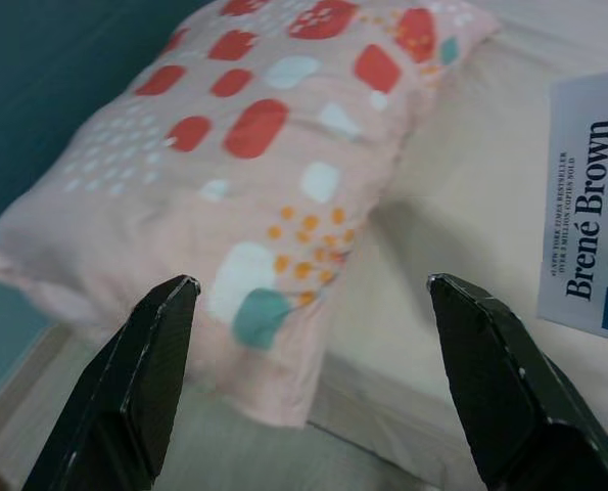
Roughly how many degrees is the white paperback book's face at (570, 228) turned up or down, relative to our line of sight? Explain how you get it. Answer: Normal (right, down, forward): x=-0.85, y=0.22, z=-0.48
Result: 13 degrees down
